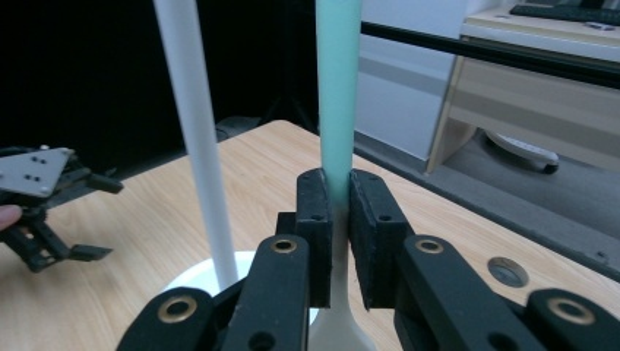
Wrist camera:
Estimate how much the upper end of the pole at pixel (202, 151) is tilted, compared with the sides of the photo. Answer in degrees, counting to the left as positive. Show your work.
Ends: upper (173, 0); lower (229, 288)
Result: 11

